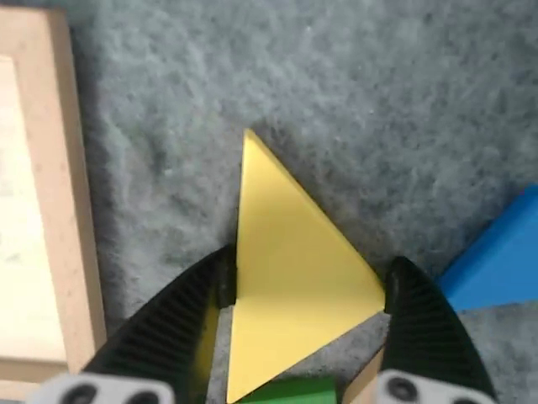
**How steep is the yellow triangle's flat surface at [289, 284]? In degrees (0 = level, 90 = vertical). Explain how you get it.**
Normal (right, down, forward): x=-0.05, y=0.42, z=-0.91
Up: x=0.00, y=0.41, z=-0.91
Result: 2°.

